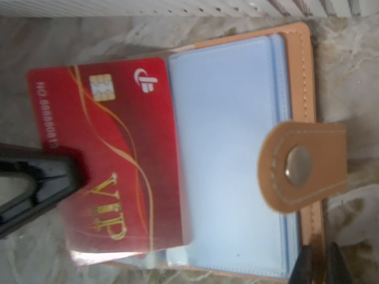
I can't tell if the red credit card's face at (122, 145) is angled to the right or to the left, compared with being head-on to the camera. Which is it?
Left
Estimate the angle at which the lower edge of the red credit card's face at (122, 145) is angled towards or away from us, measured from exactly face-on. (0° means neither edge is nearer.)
5° away
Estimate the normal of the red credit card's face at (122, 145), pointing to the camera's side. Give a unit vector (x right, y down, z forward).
(-0.45, 0.07, -0.89)
